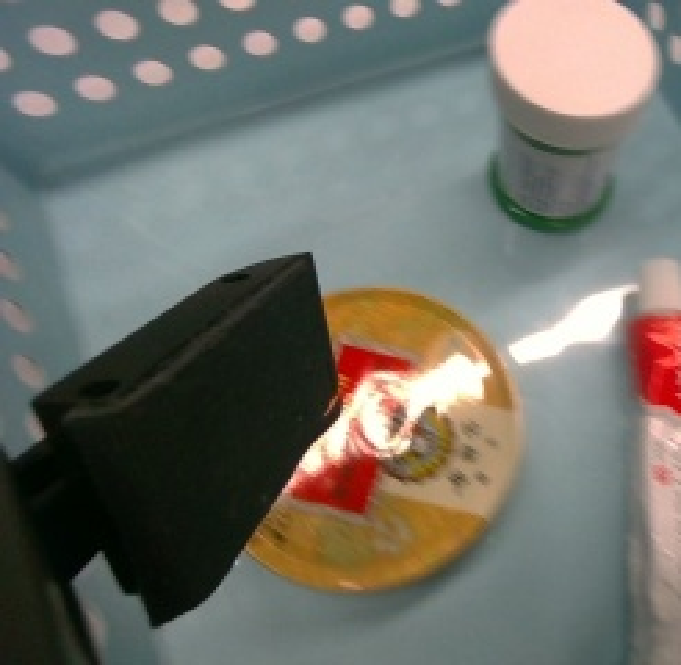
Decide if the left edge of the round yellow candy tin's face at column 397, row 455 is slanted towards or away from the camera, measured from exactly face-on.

Away from the camera

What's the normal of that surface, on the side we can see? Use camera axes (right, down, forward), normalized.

x=-0.25, y=-0.28, z=-0.93

